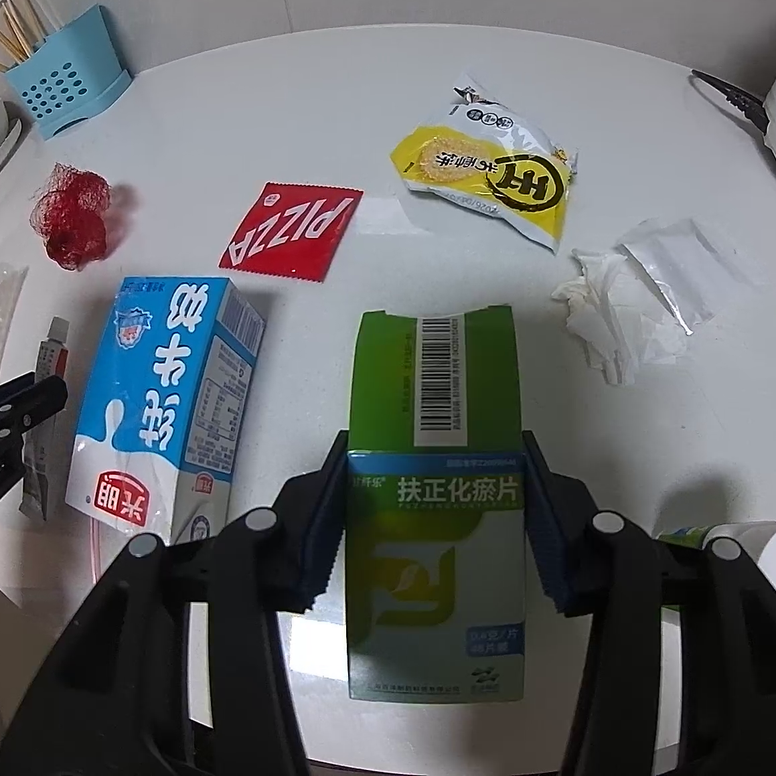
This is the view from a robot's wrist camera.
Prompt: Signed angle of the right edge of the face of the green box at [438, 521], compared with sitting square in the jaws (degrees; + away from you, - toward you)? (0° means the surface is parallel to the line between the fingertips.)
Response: 0

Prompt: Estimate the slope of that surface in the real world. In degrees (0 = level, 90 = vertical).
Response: 2 degrees

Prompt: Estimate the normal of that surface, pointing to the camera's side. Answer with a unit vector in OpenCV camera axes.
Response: x=-0.11, y=-0.35, z=-0.93

